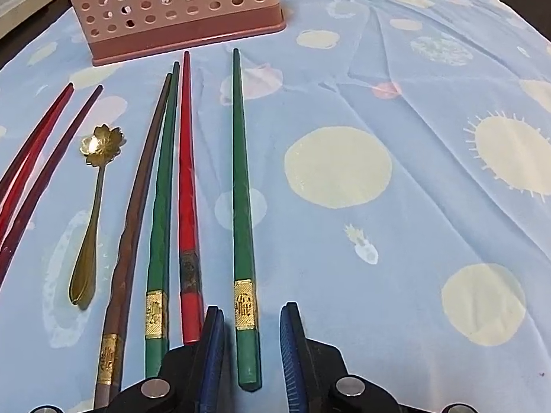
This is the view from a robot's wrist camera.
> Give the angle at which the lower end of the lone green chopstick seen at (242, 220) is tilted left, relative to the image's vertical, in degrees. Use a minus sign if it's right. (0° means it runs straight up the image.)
-3
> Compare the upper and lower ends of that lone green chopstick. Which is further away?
the upper end
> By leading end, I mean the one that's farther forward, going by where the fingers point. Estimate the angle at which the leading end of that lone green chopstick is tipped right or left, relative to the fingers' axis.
left by 4°
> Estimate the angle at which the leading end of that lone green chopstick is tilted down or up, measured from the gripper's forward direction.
up by 36°
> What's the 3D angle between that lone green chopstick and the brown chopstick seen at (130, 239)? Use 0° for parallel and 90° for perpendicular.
1°
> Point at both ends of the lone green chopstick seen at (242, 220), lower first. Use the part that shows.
(251, 392) and (235, 48)
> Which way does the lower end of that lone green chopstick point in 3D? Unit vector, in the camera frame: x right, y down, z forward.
[0.09, 0.74, -0.67]
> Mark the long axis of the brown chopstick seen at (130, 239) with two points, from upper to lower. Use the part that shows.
(172, 71) and (106, 409)
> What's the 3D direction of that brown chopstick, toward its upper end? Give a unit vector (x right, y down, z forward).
[-0.09, -0.73, 0.68]
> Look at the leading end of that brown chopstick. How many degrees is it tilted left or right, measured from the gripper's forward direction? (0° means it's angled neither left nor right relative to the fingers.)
left by 4°
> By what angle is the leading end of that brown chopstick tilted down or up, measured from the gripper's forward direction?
up by 35°
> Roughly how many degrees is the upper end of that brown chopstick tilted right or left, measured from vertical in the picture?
right by 11°
